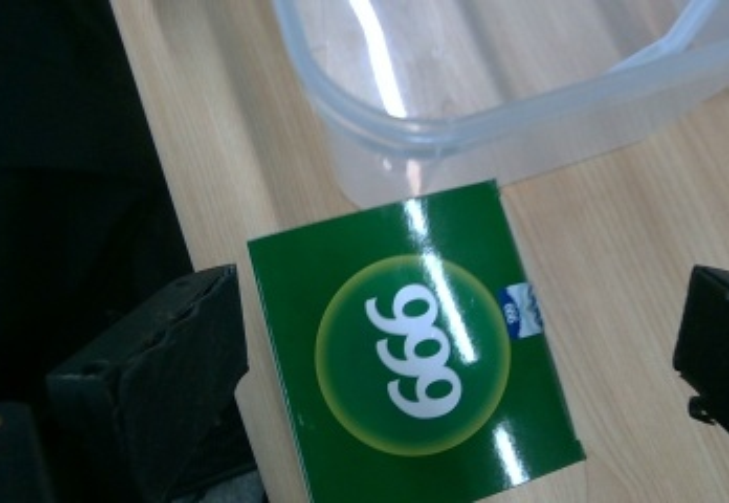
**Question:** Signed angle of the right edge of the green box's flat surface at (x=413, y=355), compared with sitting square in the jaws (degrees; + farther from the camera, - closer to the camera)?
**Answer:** 7

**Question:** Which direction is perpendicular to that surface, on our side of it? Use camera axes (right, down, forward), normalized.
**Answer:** (0.01, -0.19, -0.98)

